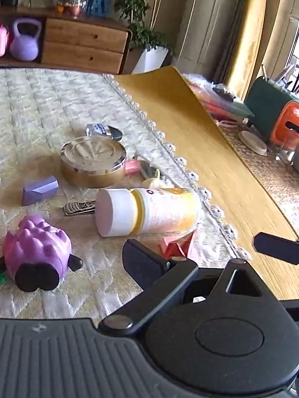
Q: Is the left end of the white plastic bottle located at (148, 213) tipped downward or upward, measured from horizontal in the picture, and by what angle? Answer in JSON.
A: {"direction": "down", "degrees": 1}
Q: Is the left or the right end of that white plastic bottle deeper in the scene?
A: the right end
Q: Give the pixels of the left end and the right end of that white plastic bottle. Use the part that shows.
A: (94, 213) and (201, 211)
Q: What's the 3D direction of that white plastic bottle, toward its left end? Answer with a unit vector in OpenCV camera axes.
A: (-0.87, -0.01, -0.49)
